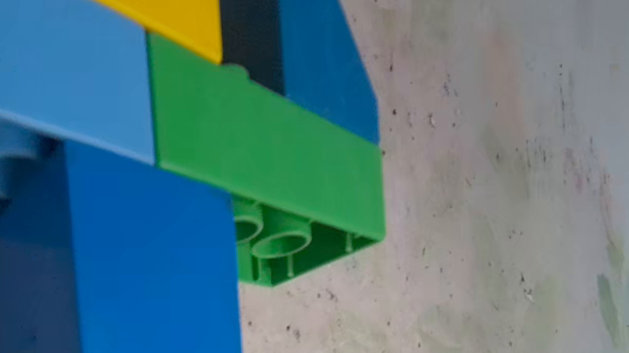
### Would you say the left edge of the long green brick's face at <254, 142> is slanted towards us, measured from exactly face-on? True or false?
true

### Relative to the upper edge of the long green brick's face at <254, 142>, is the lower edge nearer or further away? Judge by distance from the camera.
nearer

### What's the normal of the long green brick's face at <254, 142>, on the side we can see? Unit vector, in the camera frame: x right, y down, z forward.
[0.77, -0.31, -0.56]

